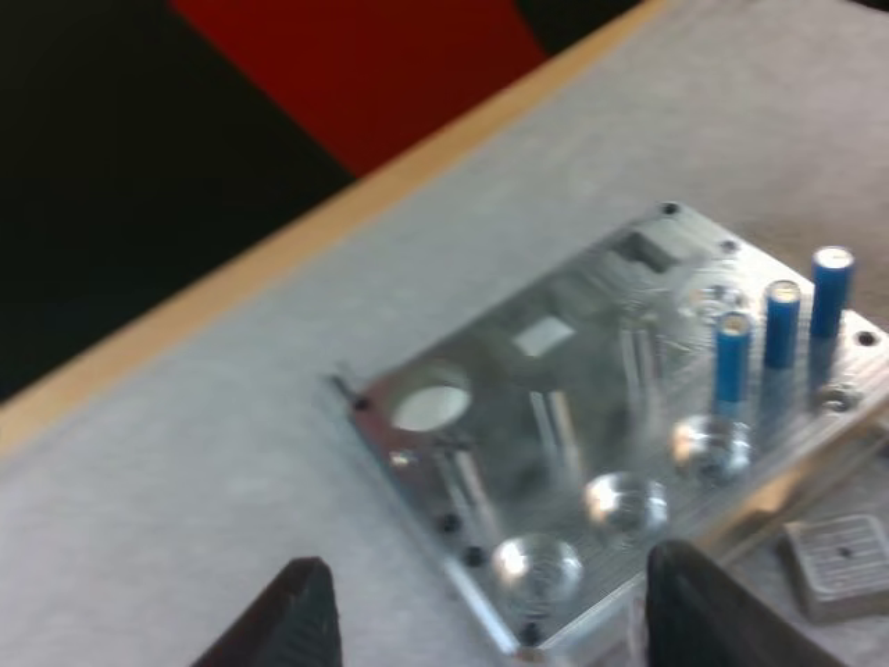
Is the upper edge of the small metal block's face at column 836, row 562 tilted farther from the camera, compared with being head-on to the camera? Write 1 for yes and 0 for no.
1

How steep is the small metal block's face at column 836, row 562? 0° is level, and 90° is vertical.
1 degree

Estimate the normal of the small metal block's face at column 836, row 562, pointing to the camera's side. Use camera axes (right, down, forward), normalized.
x=-0.26, y=-0.65, z=-0.71

